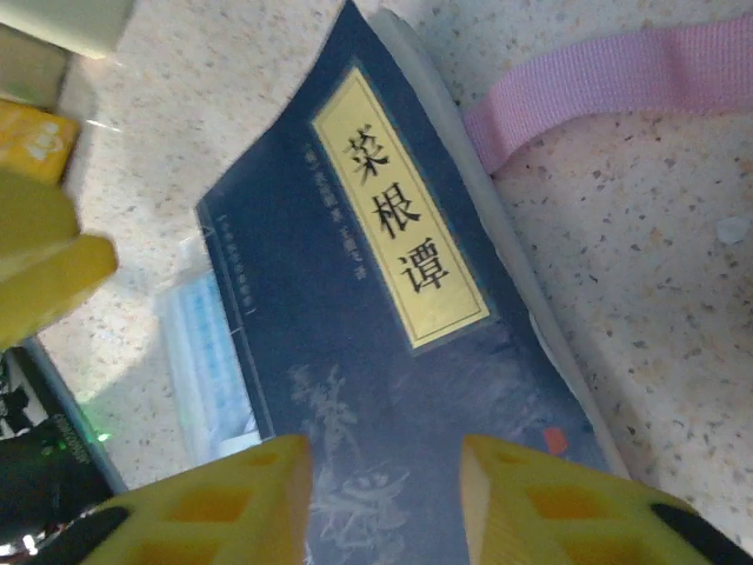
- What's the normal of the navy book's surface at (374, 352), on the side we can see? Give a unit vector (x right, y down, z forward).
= [-0.55, 0.01, -0.84]
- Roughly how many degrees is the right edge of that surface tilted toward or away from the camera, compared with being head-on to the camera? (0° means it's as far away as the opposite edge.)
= toward the camera by 34°
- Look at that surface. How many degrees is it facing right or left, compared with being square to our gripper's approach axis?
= left by 35°
